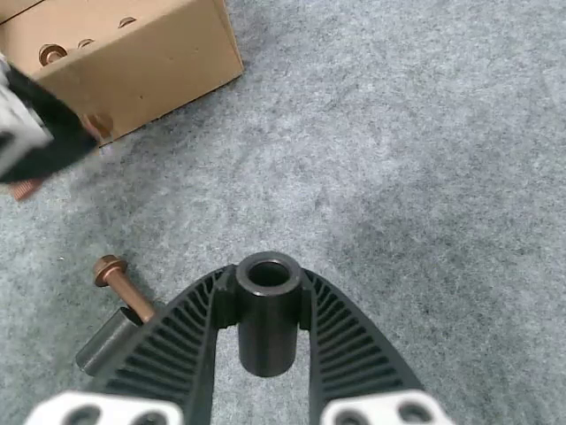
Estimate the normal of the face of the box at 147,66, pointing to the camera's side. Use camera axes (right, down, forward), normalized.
(0.36, 0.84, -0.40)
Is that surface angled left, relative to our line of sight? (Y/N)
N
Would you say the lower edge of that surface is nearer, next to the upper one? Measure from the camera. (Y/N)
N
